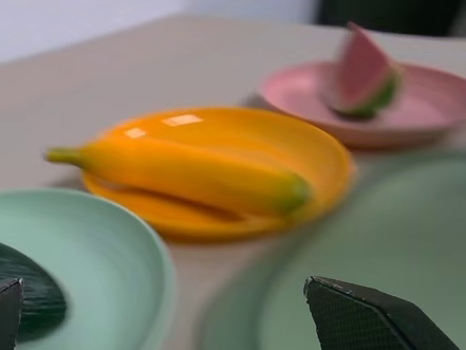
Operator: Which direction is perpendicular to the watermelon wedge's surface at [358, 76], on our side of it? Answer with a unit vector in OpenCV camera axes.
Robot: [-0.80, -0.45, -0.38]
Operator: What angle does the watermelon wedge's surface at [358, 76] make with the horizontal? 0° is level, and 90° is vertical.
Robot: 59°
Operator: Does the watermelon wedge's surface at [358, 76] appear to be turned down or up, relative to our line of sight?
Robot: up
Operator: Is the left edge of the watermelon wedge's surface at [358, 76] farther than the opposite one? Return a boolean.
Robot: true
